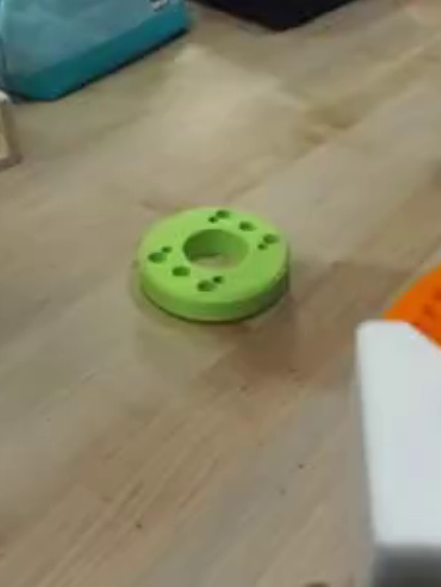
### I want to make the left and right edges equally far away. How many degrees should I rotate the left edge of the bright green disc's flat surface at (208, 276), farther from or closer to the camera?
turn it closer to the camera by 1°

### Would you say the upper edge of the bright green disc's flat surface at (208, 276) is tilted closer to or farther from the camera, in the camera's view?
farther from the camera

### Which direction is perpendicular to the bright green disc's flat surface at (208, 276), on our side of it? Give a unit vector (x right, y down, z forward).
x=0.00, y=-0.73, z=-0.68

